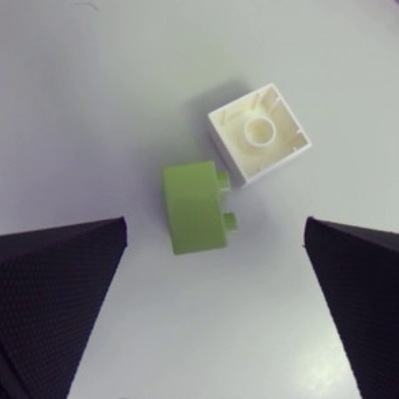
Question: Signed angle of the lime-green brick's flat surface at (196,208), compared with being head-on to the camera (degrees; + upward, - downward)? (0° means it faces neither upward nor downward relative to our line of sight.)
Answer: 4

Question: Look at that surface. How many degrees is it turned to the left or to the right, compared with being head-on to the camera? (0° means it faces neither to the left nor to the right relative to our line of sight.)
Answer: left by 1°

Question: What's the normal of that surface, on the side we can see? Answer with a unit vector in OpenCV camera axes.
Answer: (-0.01, -0.09, -1.00)

